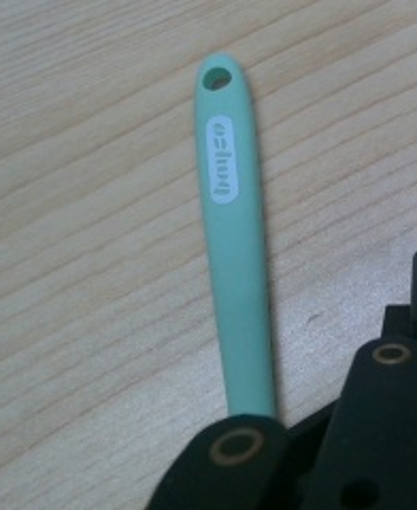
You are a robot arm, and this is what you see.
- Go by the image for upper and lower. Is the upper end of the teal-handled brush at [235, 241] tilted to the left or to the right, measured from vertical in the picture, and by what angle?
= 5° left.
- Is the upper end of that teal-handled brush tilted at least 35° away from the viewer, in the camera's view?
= No.
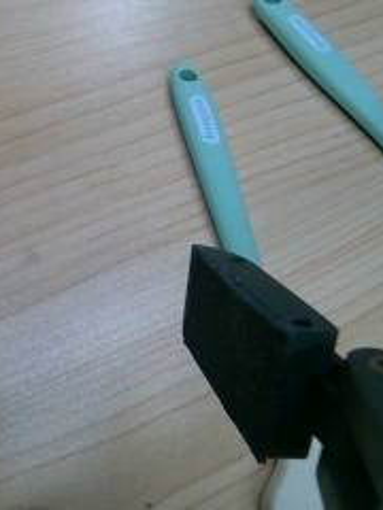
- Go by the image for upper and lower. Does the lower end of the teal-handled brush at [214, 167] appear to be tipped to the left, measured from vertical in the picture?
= No.
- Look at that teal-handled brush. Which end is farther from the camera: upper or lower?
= Upper.
